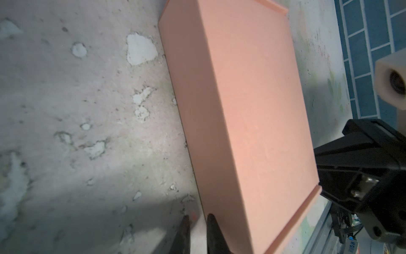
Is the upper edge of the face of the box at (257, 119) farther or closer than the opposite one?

farther

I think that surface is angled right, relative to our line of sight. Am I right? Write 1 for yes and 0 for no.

1

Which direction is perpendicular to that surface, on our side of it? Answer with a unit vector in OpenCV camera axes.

[0.59, -0.17, -0.79]

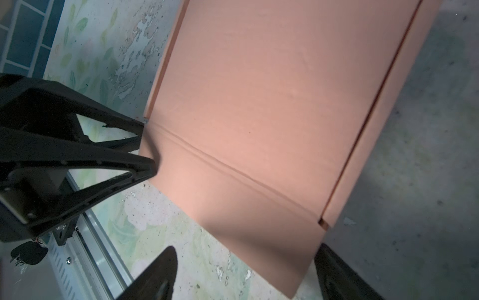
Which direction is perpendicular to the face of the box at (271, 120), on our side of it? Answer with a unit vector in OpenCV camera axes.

[-0.45, -0.10, -0.89]

